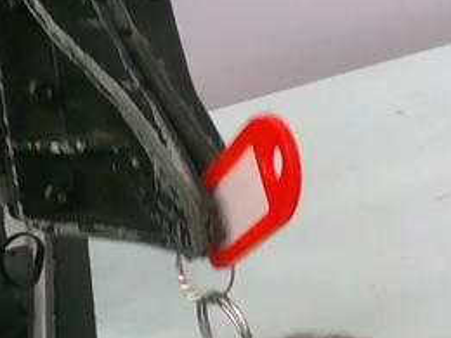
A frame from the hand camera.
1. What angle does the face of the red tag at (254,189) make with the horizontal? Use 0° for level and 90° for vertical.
69°.
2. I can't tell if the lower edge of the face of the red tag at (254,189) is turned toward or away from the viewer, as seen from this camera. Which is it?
Away from the viewer.
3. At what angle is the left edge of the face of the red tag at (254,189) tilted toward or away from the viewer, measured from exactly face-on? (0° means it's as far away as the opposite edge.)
Away from the viewer by 61°.
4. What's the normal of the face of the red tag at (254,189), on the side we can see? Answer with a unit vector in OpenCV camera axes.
(-0.89, 0.08, -0.44)
